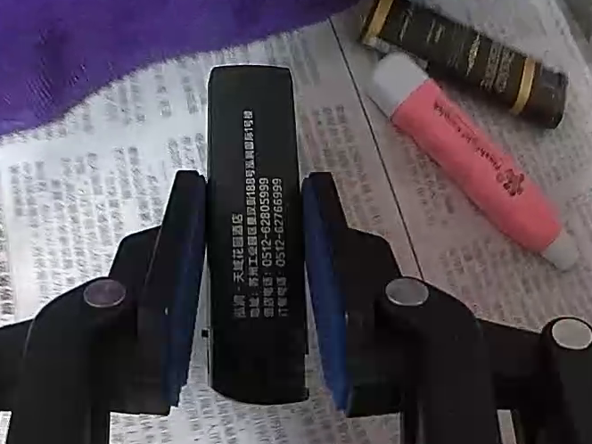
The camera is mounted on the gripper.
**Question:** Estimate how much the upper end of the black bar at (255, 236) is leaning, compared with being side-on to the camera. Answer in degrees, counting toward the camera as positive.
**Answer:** -10

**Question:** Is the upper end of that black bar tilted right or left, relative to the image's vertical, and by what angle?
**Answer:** 3° left.

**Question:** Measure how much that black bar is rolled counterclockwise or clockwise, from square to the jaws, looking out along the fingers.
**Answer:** 4° counterclockwise.

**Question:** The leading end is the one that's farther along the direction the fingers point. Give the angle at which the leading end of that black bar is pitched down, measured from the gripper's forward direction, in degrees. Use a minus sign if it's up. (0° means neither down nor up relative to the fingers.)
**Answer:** -46

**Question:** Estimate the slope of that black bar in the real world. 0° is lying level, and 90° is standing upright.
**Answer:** 2°.

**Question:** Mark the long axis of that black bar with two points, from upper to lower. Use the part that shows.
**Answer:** (246, 64) and (264, 405)

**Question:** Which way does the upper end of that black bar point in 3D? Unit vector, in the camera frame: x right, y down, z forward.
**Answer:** [-0.08, -0.98, 0.17]

